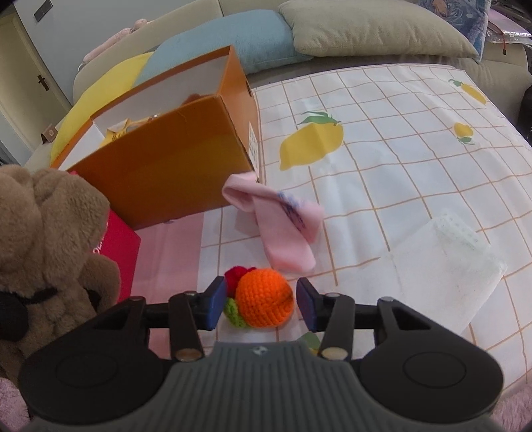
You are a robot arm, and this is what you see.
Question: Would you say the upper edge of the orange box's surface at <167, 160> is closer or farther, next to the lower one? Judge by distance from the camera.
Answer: Closer.

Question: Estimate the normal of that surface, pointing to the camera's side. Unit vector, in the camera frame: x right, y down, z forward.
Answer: [0.08, 0.76, -0.65]

